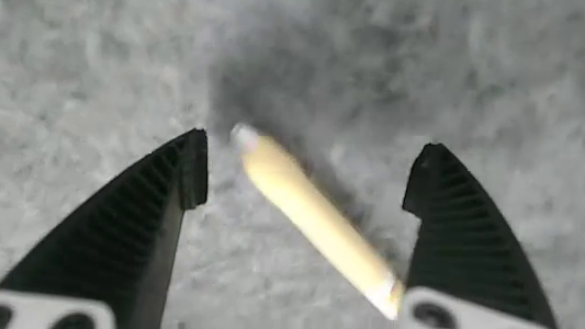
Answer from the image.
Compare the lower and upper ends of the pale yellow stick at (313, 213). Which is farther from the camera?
lower
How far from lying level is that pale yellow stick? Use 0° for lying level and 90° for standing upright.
2 deg
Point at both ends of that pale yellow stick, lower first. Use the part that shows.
(405, 311) and (233, 128)
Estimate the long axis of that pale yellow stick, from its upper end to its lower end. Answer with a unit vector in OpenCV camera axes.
x=0.57, y=0.61, z=0.55
